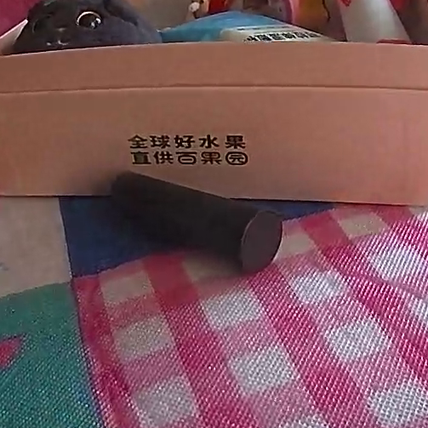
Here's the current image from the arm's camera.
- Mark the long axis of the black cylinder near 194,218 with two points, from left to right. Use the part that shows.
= 111,188 and 277,249
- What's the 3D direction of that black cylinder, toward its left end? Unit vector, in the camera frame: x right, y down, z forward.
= [-0.71, -0.25, 0.66]
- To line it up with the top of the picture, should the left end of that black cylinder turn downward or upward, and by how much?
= Turn it 20° down.
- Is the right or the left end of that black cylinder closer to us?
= Right.
